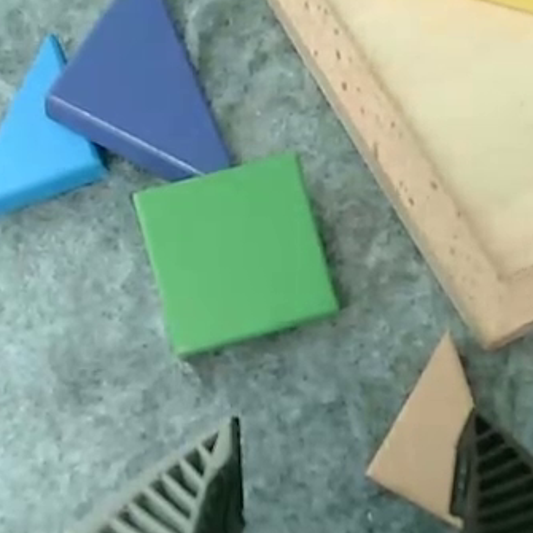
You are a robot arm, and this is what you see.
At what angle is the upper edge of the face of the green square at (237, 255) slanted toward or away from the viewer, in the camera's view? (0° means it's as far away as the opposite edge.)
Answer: Away from the viewer by 12 degrees
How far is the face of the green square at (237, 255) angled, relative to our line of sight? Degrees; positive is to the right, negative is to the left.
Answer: -4
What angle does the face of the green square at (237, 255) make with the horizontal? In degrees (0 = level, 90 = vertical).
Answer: 4 degrees
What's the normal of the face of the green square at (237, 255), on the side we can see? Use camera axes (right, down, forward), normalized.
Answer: x=-0.03, y=-0.20, z=-0.98
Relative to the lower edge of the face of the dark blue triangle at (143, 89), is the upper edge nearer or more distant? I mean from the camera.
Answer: More distant
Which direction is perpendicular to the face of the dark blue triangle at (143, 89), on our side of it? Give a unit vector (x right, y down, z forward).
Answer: x=0.01, y=-0.28, z=-0.96
